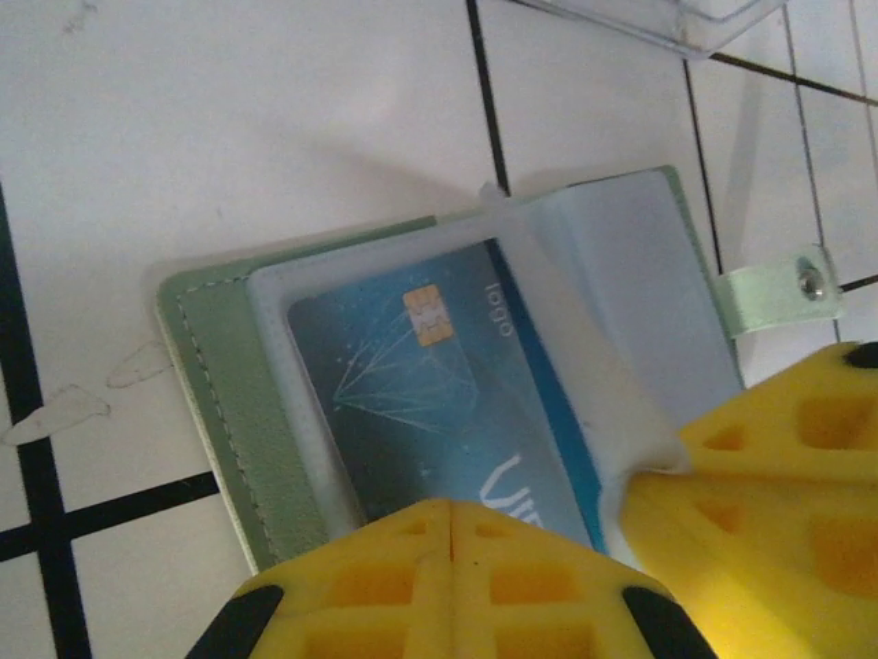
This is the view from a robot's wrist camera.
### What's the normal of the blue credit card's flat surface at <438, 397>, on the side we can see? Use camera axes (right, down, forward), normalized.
[0.53, -0.13, -0.84]

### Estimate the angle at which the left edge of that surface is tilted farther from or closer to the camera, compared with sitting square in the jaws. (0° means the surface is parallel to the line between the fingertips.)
32° closer.

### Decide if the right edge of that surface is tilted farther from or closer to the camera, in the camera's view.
Farther.

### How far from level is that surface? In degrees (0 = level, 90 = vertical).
4°.

